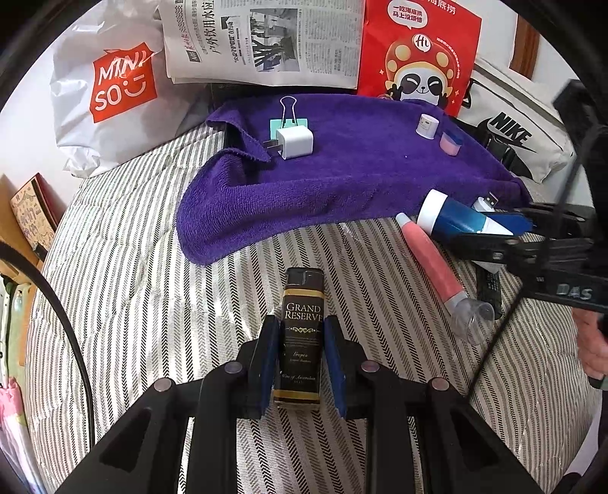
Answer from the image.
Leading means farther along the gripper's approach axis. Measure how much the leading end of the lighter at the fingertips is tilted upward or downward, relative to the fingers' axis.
Upward by 44 degrees.
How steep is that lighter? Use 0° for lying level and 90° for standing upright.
3 degrees.
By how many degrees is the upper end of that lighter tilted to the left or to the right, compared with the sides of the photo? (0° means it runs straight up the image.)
To the right by 3 degrees.
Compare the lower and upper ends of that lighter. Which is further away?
The upper end.
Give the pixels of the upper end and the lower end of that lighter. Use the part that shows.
(305, 267) and (297, 407)
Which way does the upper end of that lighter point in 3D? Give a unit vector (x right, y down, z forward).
x=0.05, y=-0.82, z=0.56
